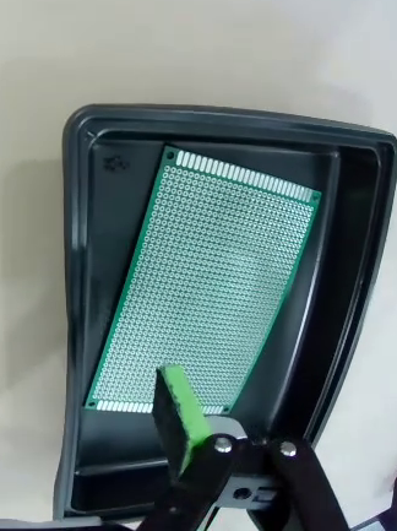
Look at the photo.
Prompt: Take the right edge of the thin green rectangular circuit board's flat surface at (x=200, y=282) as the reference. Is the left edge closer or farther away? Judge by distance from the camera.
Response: closer

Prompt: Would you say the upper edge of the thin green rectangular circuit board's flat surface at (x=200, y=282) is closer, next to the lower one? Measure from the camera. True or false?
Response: true

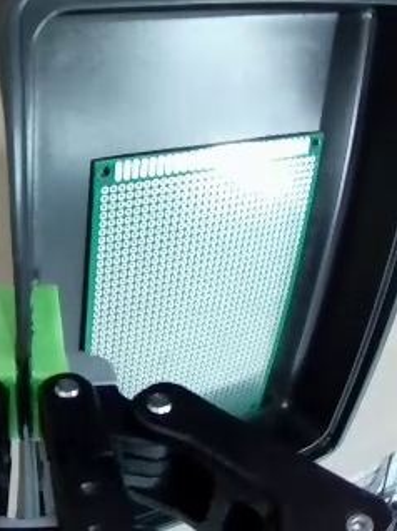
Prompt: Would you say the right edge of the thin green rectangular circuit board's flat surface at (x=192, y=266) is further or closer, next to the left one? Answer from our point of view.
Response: further

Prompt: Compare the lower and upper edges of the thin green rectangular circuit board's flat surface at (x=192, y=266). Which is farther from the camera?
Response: the lower edge

